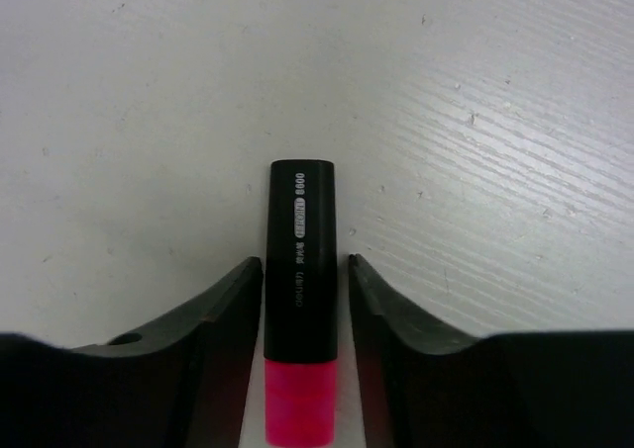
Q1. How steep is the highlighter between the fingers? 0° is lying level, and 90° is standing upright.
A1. 5 degrees

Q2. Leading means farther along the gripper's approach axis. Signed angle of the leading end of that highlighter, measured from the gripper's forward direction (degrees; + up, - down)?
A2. 36

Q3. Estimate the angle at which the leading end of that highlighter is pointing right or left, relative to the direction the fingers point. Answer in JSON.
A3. {"direction": "none", "degrees": 0}

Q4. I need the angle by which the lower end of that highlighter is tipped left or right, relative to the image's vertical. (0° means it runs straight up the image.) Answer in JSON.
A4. {"direction": "none", "degrees": 0}

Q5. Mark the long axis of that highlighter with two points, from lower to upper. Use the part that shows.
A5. (300, 447) and (300, 160)

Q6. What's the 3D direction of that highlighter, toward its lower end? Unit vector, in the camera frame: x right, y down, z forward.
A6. x=0.00, y=1.00, z=-0.04

